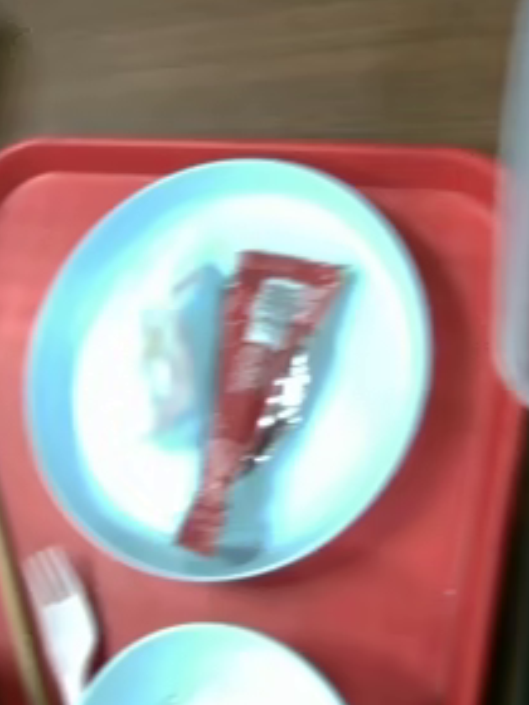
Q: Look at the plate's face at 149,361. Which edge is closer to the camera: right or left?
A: right
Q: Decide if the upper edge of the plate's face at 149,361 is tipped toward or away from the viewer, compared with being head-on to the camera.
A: away
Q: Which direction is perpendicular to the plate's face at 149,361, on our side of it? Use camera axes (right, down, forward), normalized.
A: [-0.39, -0.23, -0.89]
